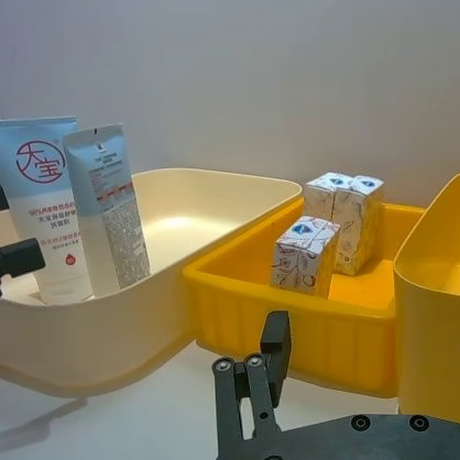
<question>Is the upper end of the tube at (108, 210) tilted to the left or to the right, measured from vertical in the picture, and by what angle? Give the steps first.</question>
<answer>Ends: upper (90, 126); lower (125, 290)
Result: 12° left</answer>
